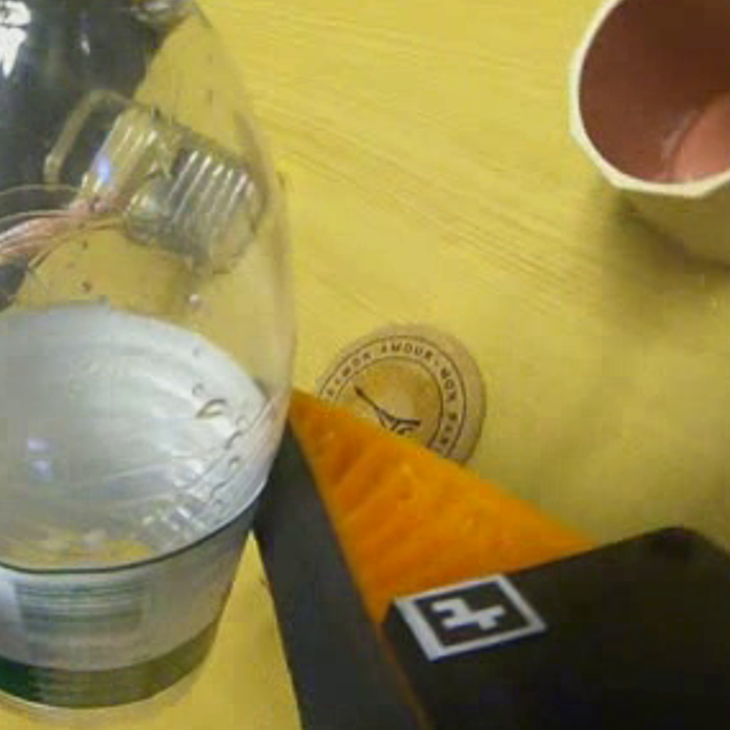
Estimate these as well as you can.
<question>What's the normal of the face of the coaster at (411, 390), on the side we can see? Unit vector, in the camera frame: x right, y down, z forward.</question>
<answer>[-0.67, -0.25, -0.70]</answer>
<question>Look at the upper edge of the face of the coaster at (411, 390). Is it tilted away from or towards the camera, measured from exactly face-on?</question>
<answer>away</answer>
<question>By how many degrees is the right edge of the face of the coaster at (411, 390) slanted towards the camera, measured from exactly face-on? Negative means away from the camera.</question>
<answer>40</answer>
